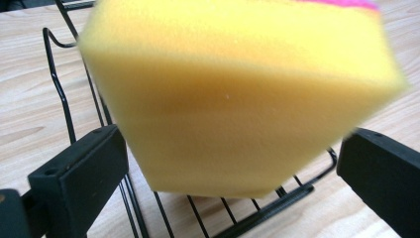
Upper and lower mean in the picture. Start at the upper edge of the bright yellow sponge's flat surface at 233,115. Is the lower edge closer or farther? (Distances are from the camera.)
Farther.
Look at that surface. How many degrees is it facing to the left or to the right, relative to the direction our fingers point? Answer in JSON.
{"direction": "left", "degrees": 3}
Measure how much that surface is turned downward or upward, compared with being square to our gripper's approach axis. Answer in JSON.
{"direction": "down", "degrees": 40}
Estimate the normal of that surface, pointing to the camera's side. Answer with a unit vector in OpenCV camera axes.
x=-0.04, y=0.84, z=-0.54
